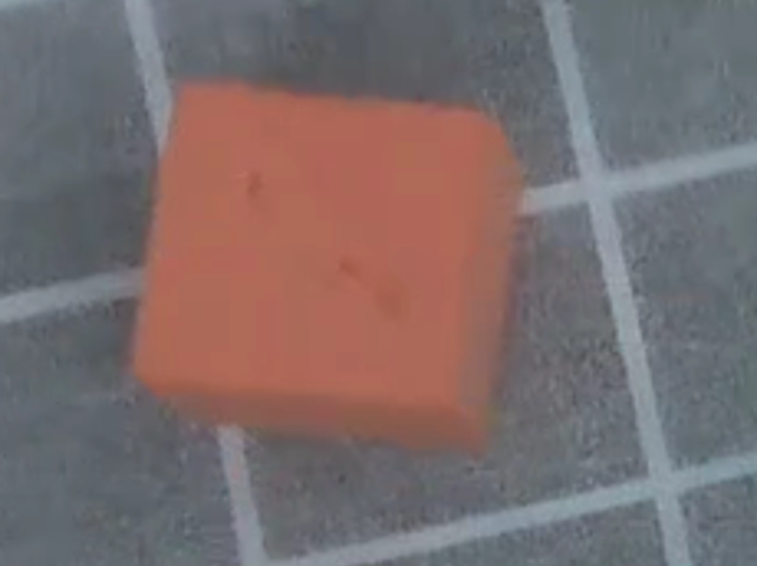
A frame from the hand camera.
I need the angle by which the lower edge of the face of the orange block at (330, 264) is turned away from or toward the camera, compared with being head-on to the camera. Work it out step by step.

Normal (right, down, forward): x=-0.07, y=-0.22, z=-0.97
Result: Toward the camera by 13 degrees

